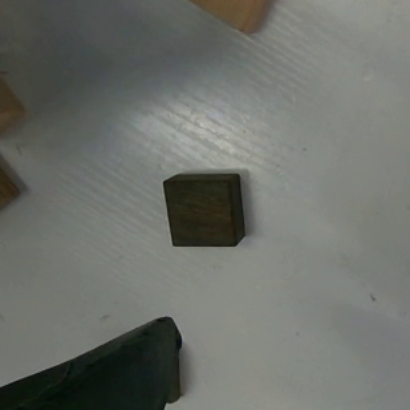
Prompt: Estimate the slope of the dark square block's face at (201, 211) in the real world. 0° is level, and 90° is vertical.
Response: 1 degree

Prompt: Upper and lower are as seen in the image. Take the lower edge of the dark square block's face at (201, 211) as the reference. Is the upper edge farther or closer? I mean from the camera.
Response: closer

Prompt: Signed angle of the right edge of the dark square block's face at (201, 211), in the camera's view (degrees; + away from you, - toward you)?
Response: -21

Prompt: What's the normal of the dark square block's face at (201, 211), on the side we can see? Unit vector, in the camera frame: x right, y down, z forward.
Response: (-0.34, 0.25, -0.91)

